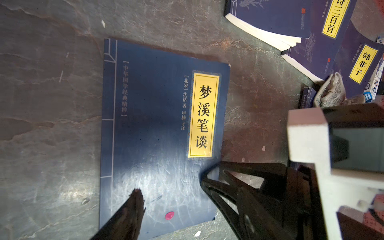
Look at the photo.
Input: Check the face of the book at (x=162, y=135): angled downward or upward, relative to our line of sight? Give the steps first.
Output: Normal (right, down, forward): (0.39, 0.09, -0.91)
Result: downward
